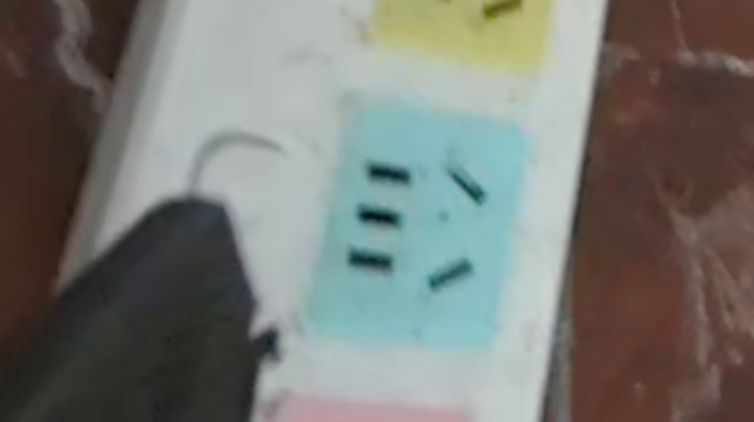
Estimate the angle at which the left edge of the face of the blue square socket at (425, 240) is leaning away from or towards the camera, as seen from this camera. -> 21 degrees towards
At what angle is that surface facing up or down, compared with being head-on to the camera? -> 1 degree up
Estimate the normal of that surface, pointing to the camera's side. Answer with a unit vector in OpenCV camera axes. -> (0.33, -0.03, -0.94)
